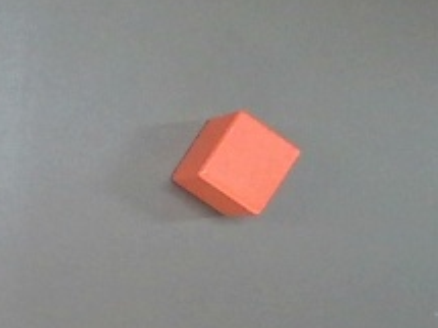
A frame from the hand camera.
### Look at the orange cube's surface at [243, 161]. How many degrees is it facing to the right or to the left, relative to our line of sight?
25° to the right

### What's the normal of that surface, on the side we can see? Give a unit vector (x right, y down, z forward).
x=0.41, y=-0.02, z=-0.91

